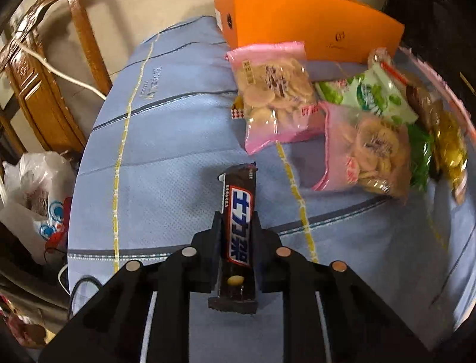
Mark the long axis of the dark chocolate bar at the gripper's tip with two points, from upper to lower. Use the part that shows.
column 241, row 162 and column 234, row 313
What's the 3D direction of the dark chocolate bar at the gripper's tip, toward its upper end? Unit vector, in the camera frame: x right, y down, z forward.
(0.04, -0.88, 0.48)
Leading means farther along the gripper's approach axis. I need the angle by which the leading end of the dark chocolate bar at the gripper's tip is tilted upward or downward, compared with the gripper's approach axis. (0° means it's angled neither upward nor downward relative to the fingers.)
44° up
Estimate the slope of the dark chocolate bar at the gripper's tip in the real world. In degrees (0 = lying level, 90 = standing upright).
5°
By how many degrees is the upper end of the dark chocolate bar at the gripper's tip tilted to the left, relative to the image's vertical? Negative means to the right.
-3
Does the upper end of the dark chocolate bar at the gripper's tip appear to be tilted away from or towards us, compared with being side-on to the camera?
away
